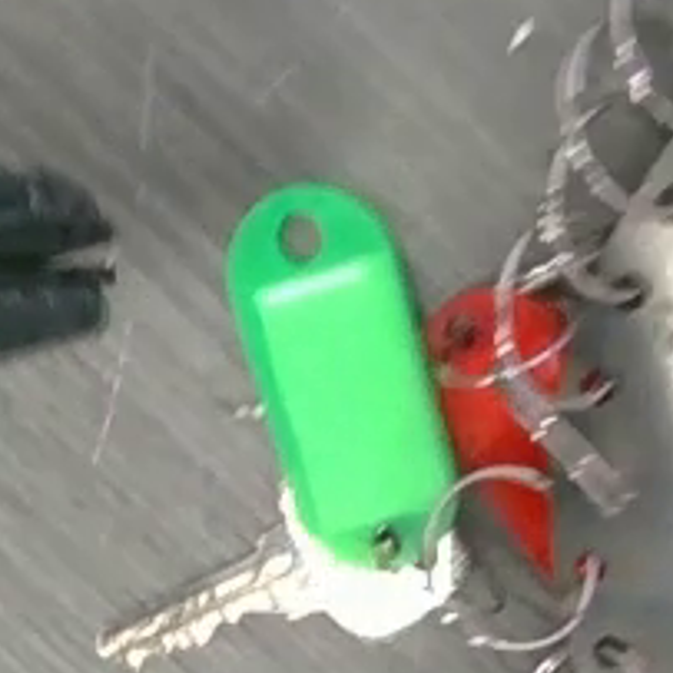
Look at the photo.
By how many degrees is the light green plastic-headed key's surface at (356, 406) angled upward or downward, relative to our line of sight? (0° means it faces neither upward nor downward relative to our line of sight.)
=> 13 deg downward
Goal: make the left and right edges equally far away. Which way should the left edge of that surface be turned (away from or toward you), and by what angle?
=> turn it 5 deg toward me
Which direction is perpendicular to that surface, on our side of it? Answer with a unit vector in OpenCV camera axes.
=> [-0.10, 0.17, -0.98]
